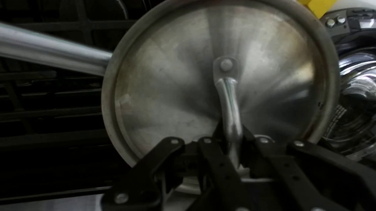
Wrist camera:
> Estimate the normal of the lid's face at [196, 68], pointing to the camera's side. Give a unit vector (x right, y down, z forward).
(-0.03, 0.27, -0.96)
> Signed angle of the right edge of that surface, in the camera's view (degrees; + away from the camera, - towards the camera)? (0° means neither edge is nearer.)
0
